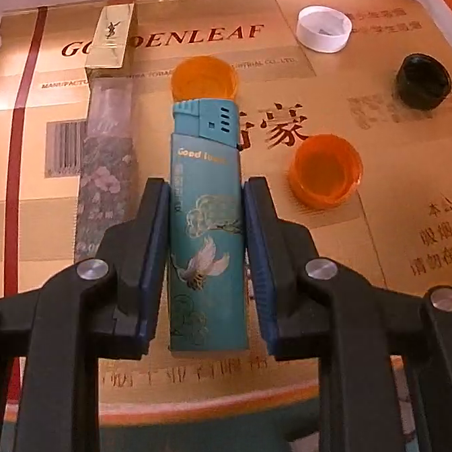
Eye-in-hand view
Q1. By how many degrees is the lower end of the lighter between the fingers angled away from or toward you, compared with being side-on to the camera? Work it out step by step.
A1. Ends: lower (212, 351); upper (205, 99)
Axis, upper to lower (right, down, forward): x=0.04, y=0.97, z=-0.23
Result: 15 deg toward me

